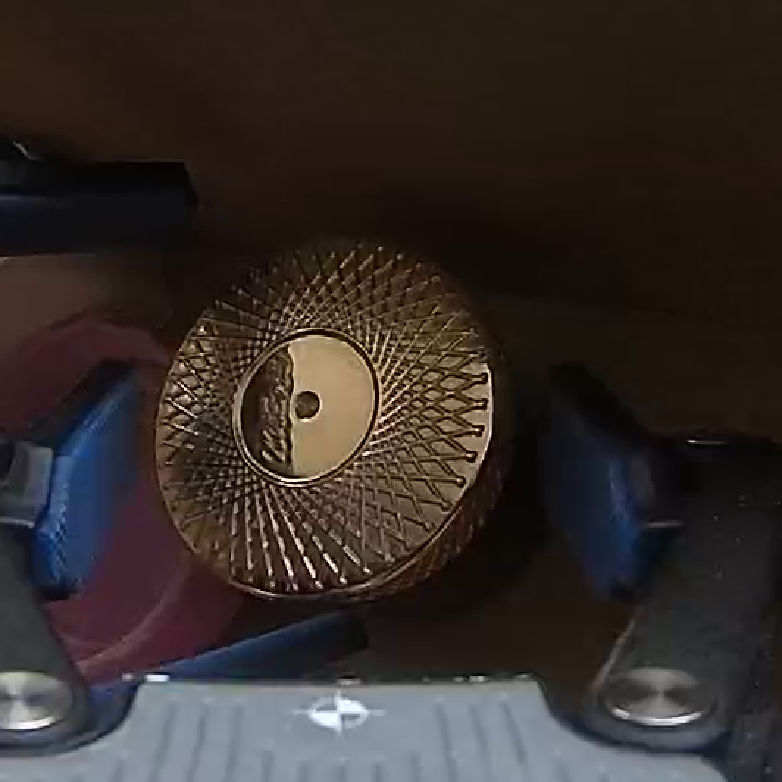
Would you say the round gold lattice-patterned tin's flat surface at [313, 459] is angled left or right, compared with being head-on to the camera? Left
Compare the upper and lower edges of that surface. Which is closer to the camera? Lower
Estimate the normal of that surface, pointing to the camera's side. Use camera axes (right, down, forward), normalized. [-0.35, -0.30, -0.89]
